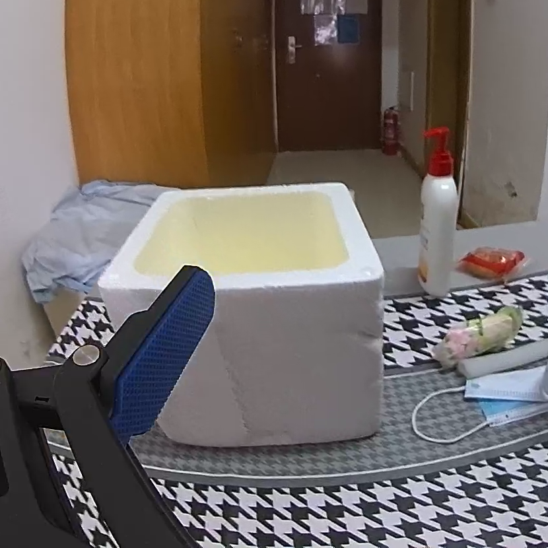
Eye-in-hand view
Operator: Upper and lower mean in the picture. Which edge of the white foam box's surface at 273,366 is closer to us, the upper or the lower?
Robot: Upper.
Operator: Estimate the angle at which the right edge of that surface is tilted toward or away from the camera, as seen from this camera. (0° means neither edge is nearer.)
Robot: Away by 1 degree.
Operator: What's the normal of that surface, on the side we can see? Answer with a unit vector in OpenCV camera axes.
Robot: [-0.01, 0.53, -0.85]
